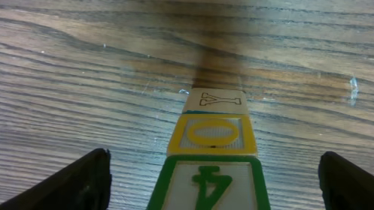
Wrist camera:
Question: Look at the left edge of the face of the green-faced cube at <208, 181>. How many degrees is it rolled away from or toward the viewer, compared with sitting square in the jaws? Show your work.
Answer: Normal (right, down, forward): (0.02, -0.90, -0.44)
Line between the fingertips: (0.99, 0.02, -0.14)
Result: 4 degrees toward the viewer

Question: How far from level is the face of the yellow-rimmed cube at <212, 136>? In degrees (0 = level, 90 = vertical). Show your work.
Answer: Normal (right, down, forward): (0.01, -0.90, -0.43)
Up: (-0.15, 0.39, -0.91)
Result: 88 degrees

